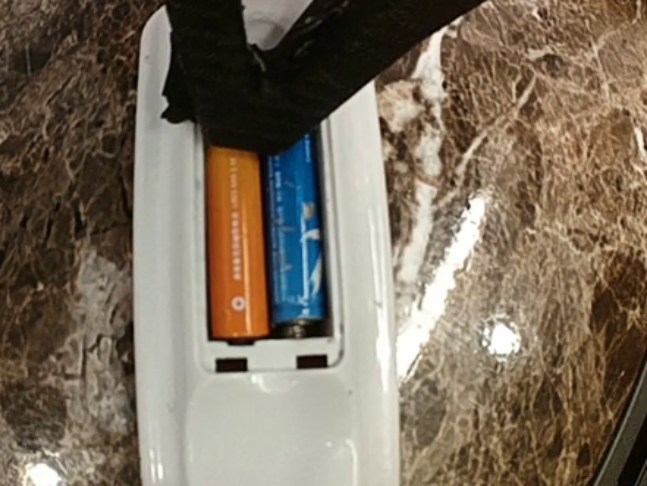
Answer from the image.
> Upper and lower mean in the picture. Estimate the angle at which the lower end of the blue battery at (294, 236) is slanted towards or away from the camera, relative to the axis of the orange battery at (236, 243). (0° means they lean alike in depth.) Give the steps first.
Ends: lower (300, 337); upper (287, 136)
Axis, upper to lower (right, down, forward): [0.07, 0.98, -0.17]
Other ends: lower (240, 339); upper (233, 146)
Other axis, upper to lower: [0.06, 0.98, -0.18]
Result: 1 degree away
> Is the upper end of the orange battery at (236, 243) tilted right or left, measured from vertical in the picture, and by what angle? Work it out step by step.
Ends: upper (233, 146); lower (240, 339)
Result: 2 degrees left
